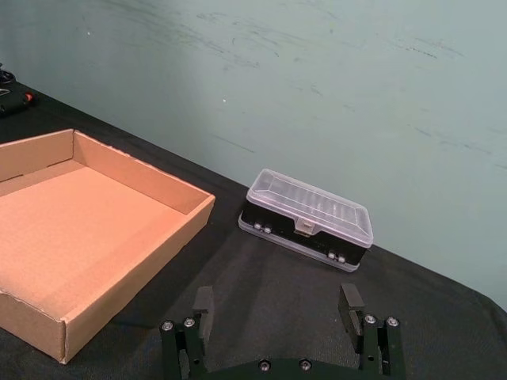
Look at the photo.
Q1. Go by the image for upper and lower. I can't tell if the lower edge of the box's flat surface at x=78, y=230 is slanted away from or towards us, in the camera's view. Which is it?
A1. towards

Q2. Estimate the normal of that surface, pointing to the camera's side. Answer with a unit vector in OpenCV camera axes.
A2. [0.31, -0.84, -0.44]

